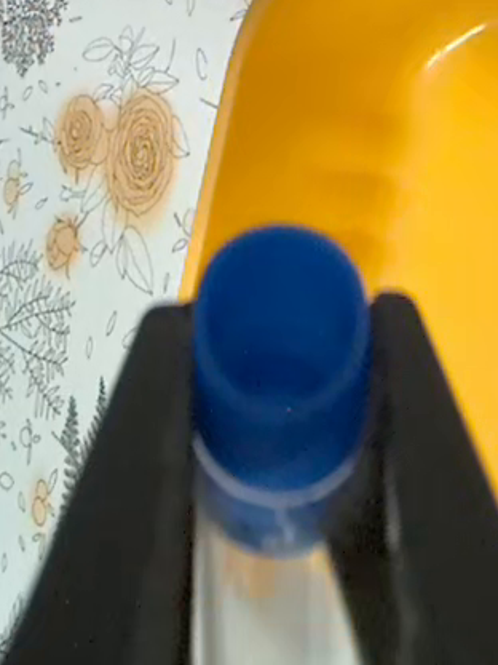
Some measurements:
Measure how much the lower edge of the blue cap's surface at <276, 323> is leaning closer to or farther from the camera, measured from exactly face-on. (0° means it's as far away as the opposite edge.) 6 degrees farther
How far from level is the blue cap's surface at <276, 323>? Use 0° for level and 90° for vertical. 43 degrees
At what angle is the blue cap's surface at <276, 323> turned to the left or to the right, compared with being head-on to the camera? 2 degrees left
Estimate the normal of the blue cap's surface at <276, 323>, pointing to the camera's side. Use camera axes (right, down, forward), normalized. (-0.06, 0.11, -0.99)
